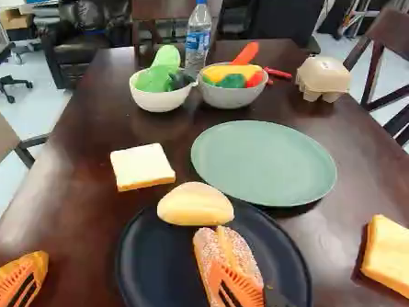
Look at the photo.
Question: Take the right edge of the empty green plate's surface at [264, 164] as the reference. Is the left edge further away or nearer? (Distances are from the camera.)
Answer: nearer

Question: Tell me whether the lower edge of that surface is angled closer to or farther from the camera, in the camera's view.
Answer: closer to the camera

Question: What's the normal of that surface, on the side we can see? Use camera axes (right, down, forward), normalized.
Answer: [0.14, -0.79, -0.60]

